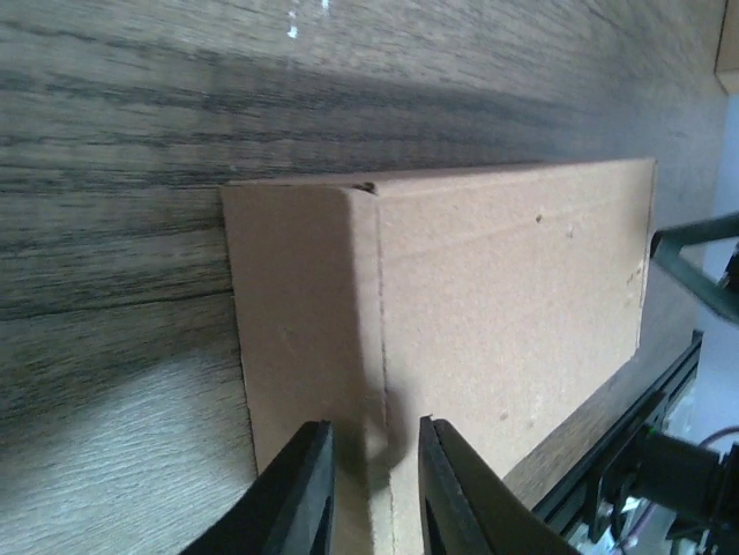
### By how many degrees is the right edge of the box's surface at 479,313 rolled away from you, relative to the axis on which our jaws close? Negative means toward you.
45

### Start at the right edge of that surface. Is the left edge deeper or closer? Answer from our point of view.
Closer

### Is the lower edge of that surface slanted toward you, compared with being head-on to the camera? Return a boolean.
False

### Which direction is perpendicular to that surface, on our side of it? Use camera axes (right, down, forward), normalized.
(0.69, 0.13, -0.71)

